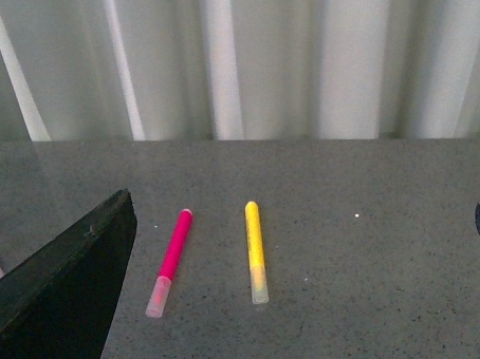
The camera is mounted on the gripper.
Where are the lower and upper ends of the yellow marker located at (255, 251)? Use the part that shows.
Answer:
(261, 303) and (250, 202)
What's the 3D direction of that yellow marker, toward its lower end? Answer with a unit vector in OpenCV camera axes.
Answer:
(0.05, 0.65, -0.75)
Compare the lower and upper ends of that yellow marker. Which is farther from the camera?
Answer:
upper
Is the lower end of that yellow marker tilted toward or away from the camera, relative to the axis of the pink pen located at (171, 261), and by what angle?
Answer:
0°
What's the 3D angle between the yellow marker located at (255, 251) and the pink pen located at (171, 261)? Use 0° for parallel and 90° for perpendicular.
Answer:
11°
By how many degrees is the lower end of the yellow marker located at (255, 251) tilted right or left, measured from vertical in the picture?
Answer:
6° right
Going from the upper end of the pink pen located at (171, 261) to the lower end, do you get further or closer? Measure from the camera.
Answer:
closer
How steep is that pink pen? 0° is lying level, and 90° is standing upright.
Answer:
3°
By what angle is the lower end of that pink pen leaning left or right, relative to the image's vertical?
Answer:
18° left
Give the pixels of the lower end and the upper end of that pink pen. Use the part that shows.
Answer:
(152, 317) and (188, 209)
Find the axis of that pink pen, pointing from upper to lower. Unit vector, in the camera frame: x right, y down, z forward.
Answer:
(-0.13, 0.65, -0.75)
